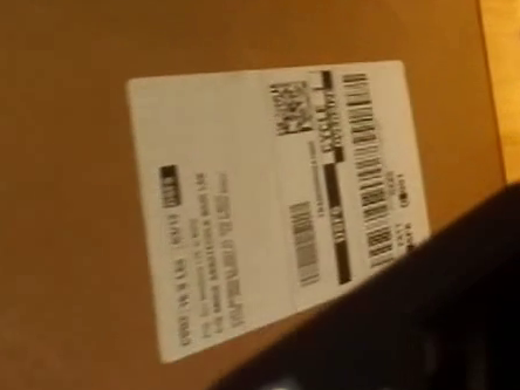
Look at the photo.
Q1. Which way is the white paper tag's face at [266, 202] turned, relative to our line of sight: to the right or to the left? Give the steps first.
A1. Normal (right, down, forward): x=0.64, y=-0.08, z=-0.76
Result: to the right

